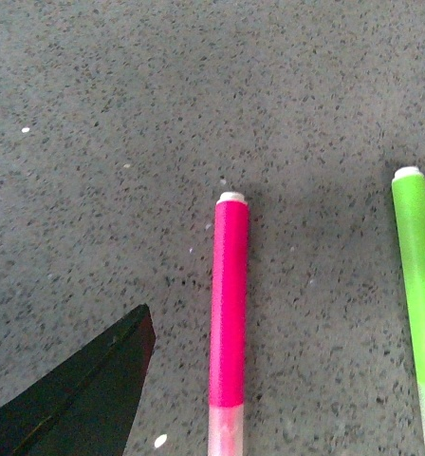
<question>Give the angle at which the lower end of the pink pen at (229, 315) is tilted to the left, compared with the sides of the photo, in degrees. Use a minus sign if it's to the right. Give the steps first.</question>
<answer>Ends: lower (224, 455); upper (233, 192)
Result: 2</answer>
